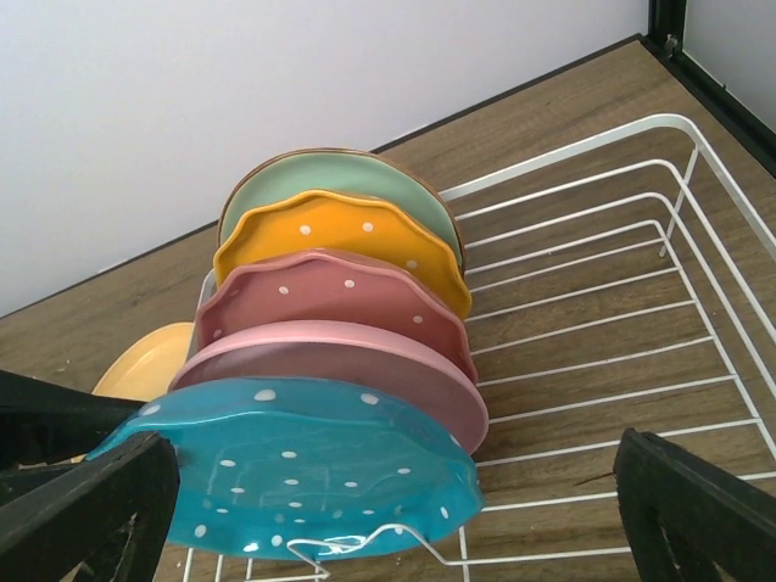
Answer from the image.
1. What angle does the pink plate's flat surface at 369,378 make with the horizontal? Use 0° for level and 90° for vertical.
80°.
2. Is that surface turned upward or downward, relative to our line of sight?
Down.
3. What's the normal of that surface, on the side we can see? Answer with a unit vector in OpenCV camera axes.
x=0.02, y=0.67, z=-0.74
